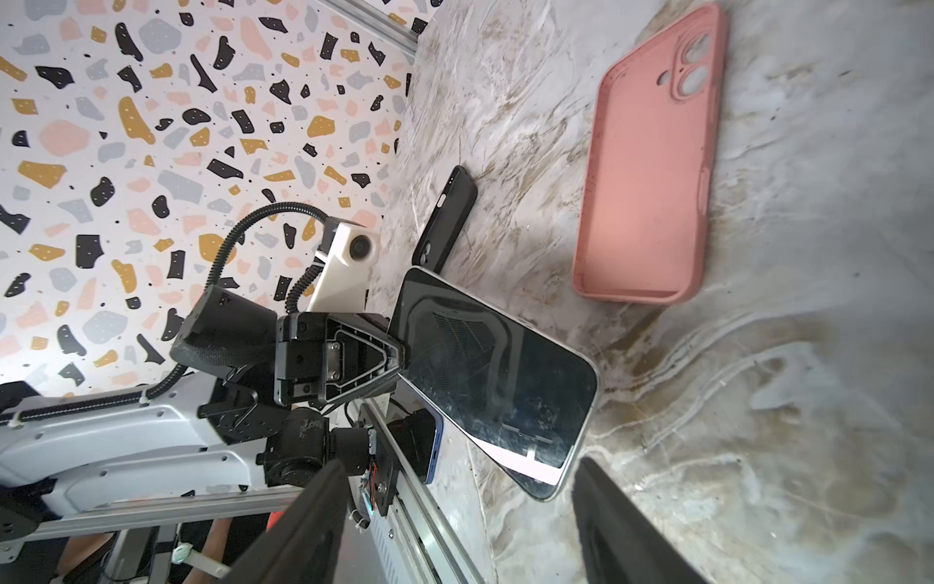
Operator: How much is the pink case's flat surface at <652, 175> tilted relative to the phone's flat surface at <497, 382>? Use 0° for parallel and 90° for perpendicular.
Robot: 20°
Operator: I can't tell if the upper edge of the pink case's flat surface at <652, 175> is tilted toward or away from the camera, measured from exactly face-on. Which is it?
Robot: away from the camera
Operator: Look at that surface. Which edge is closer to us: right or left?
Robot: the right edge
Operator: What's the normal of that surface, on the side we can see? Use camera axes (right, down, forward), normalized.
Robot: [-0.84, -0.19, -0.50]
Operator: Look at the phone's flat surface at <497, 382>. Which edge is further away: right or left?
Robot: the left edge
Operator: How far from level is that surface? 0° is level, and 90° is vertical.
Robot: 20°
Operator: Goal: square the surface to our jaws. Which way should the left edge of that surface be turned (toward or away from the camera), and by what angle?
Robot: turn it toward the camera by 40°
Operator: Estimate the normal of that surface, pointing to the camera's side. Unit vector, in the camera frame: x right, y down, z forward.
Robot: [-0.62, -0.13, -0.77]
